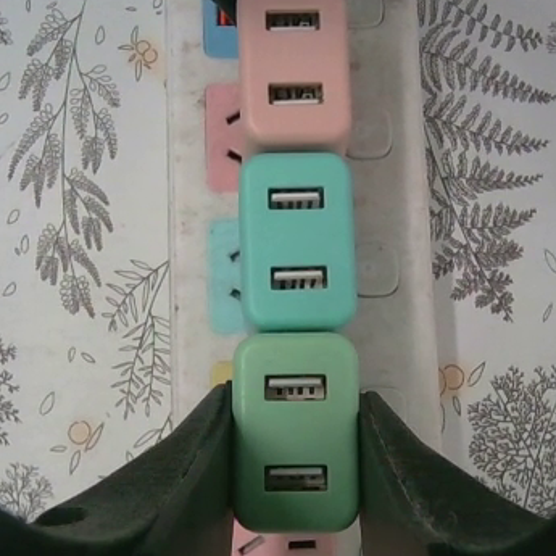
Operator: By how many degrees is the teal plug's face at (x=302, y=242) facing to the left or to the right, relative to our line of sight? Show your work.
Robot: Normal (right, down, forward): x=0.00, y=-0.25, z=-0.97
Result: 2 deg to the right
